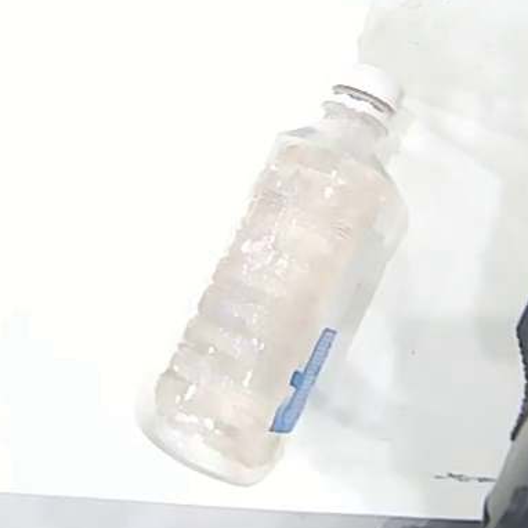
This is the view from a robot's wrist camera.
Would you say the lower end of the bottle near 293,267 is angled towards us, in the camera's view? yes
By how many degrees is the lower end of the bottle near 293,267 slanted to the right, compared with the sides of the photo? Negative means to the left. -24
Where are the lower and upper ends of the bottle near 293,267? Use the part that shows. 202,472 and 379,69
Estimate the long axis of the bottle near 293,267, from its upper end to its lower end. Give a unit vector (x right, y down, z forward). (-0.40, 0.88, -0.26)
